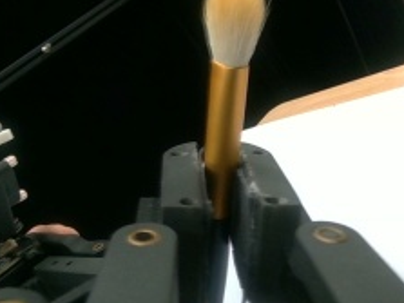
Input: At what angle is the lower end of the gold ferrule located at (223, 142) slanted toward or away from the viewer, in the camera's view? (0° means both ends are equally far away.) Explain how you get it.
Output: Ends: lower (218, 218); upper (229, 63)
Axis, upper to lower (right, down, forward): x=-0.05, y=0.97, z=0.23
Result: 12 deg away.
